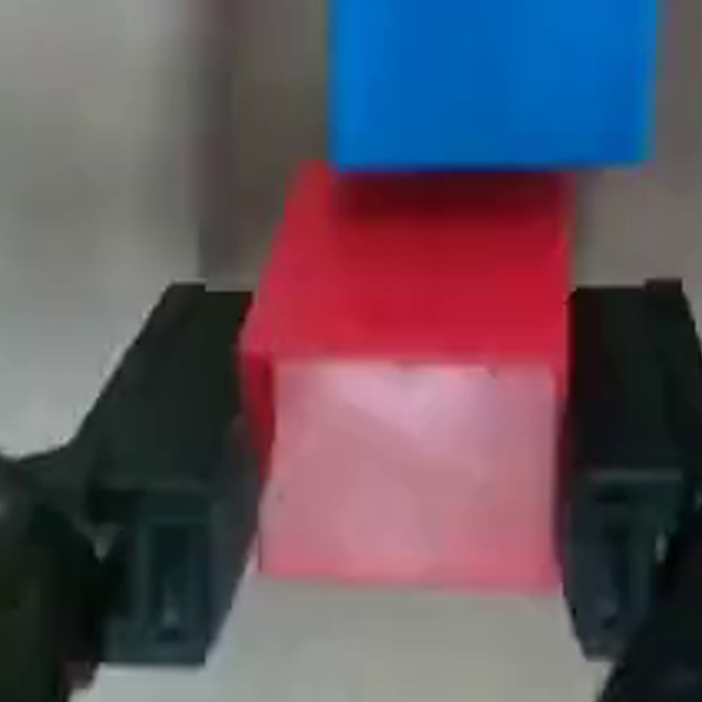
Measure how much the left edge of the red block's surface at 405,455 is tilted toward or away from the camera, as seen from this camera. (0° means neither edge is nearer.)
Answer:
6° away
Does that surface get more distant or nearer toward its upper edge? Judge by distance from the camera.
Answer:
nearer
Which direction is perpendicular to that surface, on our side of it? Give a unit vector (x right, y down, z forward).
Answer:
(-0.12, 0.51, -0.85)
